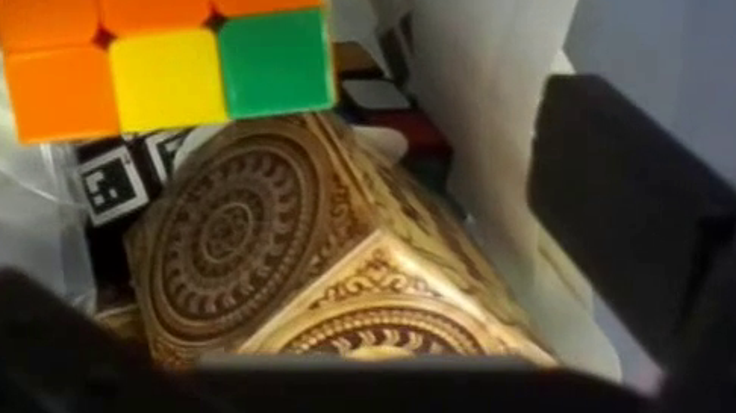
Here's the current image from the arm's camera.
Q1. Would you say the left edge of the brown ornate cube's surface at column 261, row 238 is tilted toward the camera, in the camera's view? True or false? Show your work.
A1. Normal (right, down, forward): (-0.59, -0.47, -0.65)
Result: False.

